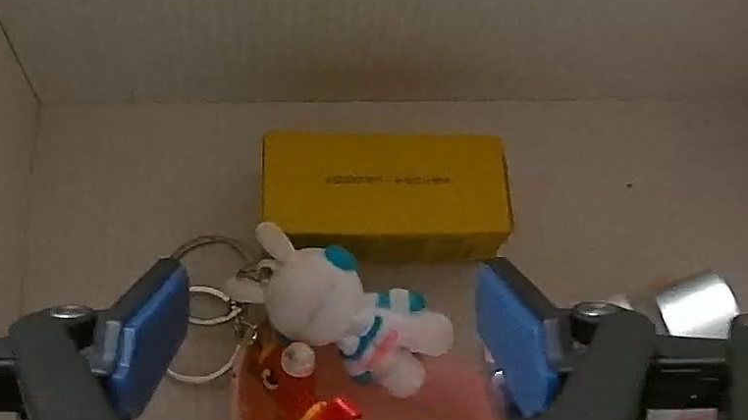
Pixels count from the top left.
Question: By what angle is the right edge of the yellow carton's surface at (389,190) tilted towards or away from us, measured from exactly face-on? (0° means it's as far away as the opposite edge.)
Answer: away from us by 9°

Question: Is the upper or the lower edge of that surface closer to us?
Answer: the lower edge

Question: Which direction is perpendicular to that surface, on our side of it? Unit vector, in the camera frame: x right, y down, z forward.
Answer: x=0.13, y=-0.24, z=-0.96

